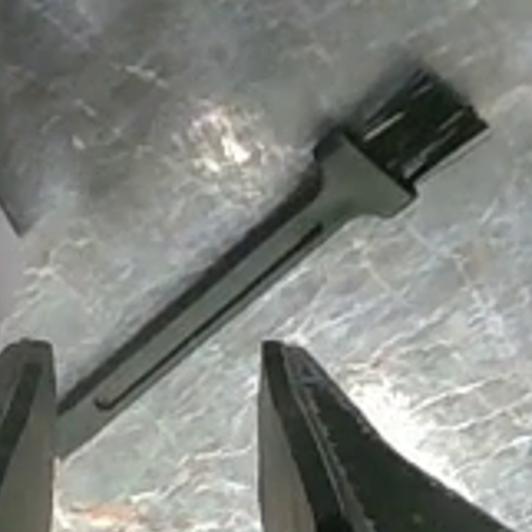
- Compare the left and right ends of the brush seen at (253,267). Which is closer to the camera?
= Right
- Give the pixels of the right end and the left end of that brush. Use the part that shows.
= (459,93) and (48,440)
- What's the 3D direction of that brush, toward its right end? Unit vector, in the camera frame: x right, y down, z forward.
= [0.68, -0.57, -0.47]
